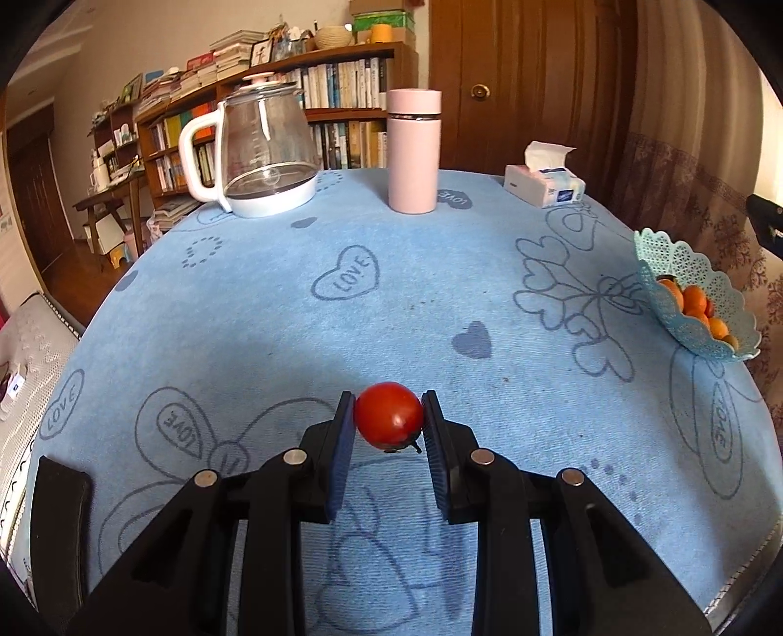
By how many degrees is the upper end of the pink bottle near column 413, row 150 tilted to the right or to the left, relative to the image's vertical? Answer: 2° to the right.
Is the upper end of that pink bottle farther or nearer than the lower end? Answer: Nearer.
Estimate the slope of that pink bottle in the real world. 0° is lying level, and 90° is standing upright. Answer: 90°.
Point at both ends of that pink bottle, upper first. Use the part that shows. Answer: column 415, row 88 and column 411, row 213
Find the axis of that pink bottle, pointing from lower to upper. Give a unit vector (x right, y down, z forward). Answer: x=0.00, y=-0.71, z=-0.70
